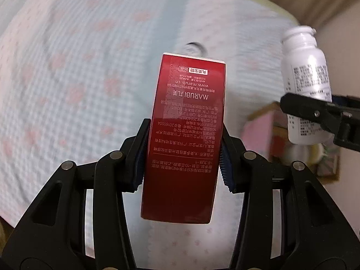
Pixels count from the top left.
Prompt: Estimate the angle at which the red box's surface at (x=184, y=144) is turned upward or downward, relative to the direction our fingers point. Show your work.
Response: Normal (right, down, forward): (0.08, 0.04, -1.00)
Fingers: (0.00, -0.54, 0.84)
Result: Upward by 30 deg

